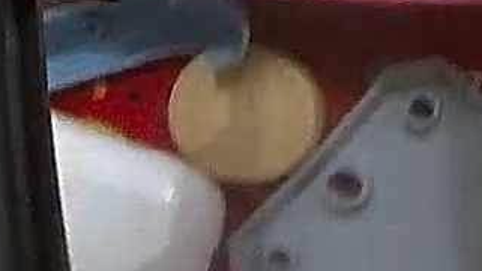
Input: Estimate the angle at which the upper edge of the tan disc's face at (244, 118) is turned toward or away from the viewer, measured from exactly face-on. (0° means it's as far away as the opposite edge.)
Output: 2 degrees toward
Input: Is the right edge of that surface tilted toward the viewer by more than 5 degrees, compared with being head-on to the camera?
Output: yes
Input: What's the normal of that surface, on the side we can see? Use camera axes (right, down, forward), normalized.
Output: (-0.30, 0.05, -0.95)
